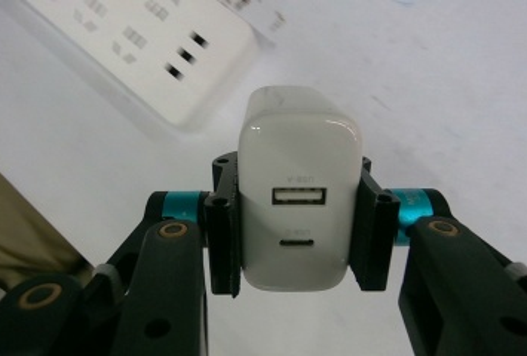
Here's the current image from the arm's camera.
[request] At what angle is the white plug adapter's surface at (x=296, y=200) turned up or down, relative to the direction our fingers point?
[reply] 0 degrees.
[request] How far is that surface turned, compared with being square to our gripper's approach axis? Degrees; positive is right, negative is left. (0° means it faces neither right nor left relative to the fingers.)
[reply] 0
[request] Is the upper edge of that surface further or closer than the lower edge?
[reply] Closer.
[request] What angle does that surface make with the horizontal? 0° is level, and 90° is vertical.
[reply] 23 degrees.
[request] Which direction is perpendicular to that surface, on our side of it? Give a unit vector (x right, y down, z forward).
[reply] x=0.03, y=0.32, z=-0.95
